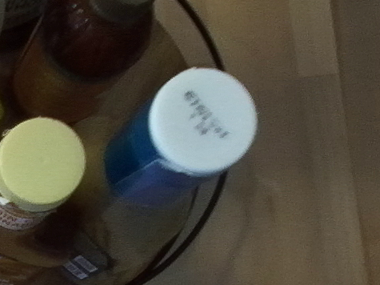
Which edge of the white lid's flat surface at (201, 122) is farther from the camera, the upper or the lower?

Upper

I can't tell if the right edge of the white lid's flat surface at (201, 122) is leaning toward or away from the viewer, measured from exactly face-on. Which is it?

Away

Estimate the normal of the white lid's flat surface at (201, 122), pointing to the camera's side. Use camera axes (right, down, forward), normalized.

(0.36, -0.31, -0.88)

